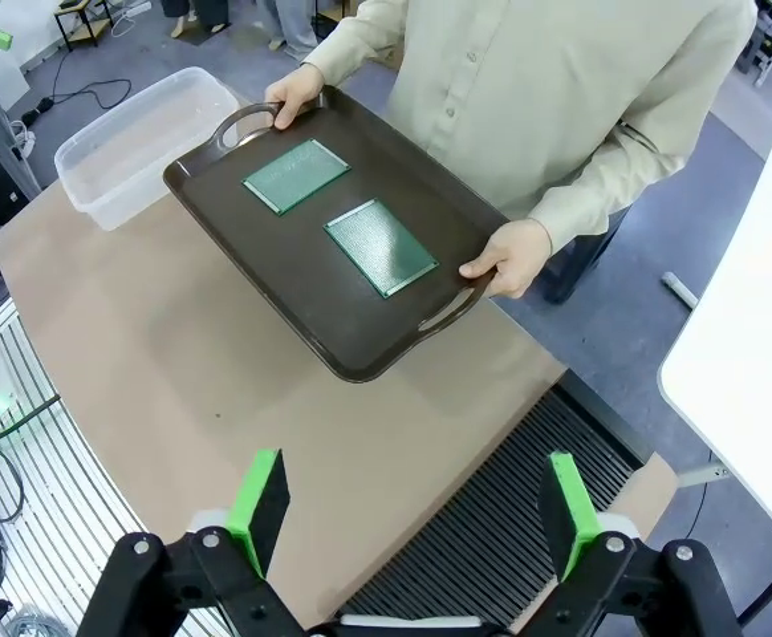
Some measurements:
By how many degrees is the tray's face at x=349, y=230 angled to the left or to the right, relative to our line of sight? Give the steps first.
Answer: Normal (right, down, forward): x=0.11, y=-0.44, z=-0.89
Result: right by 3 degrees
